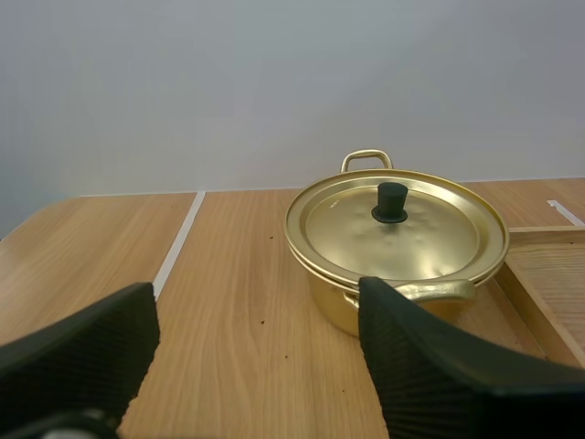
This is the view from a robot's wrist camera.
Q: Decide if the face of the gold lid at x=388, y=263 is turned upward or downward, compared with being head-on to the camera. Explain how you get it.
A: Normal (right, down, forward): x=-0.08, y=-0.84, z=-0.54
Result: up
